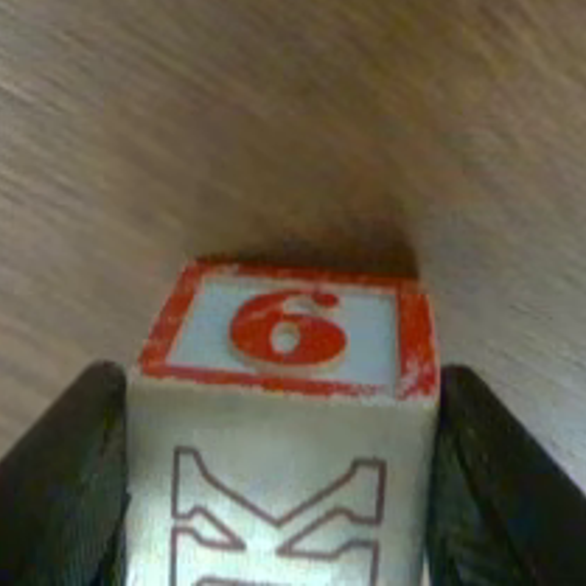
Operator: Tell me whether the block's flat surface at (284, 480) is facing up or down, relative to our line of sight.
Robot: Down
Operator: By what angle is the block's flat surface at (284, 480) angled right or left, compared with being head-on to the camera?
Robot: 5 degrees left
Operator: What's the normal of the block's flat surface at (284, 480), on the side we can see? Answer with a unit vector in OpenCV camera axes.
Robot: (-0.07, 0.36, -0.93)
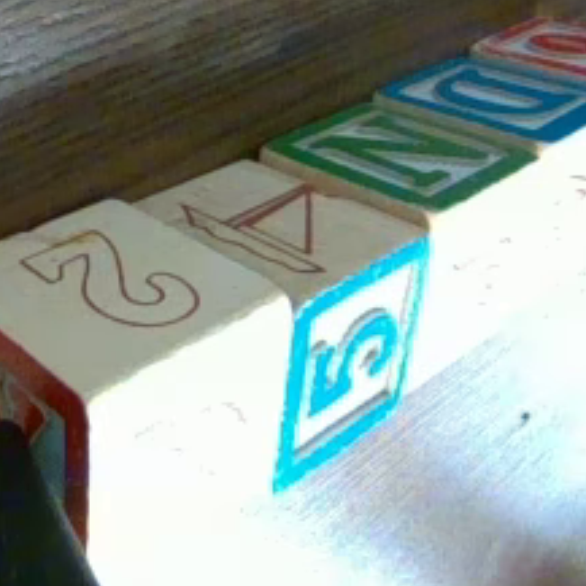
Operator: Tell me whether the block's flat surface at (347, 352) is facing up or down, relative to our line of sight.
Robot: Down
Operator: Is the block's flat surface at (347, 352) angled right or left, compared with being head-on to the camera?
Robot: Right
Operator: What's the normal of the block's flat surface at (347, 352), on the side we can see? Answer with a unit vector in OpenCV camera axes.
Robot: (0.79, 0.38, -0.48)
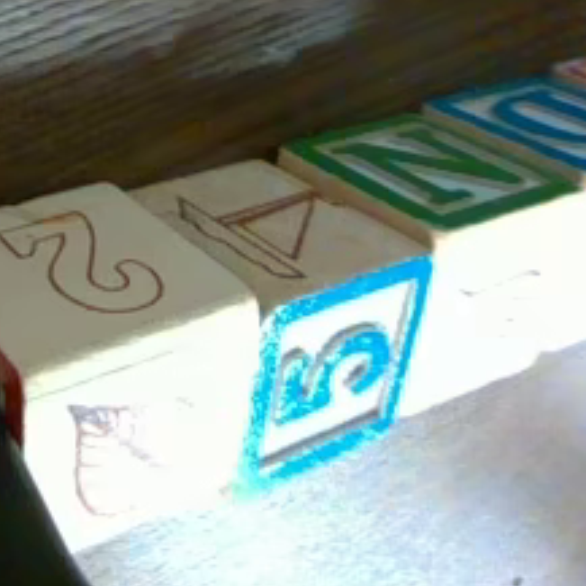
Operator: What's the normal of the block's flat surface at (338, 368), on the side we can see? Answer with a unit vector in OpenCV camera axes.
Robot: (0.69, 0.44, -0.57)
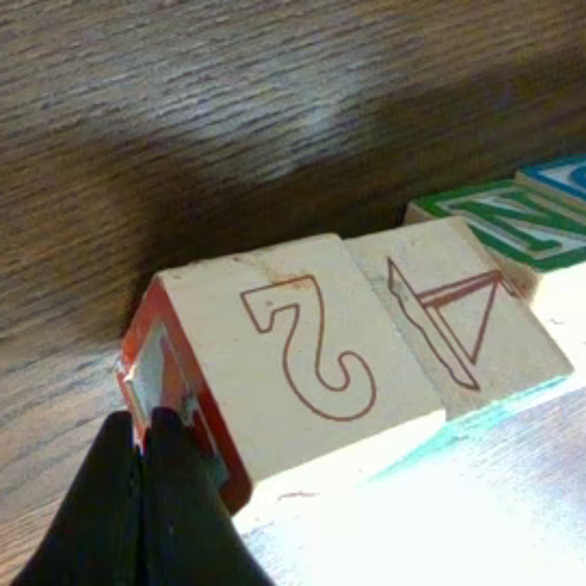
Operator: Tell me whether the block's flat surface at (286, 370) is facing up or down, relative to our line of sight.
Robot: Up
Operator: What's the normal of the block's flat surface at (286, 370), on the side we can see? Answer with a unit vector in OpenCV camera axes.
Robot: (0.31, -0.52, -0.79)
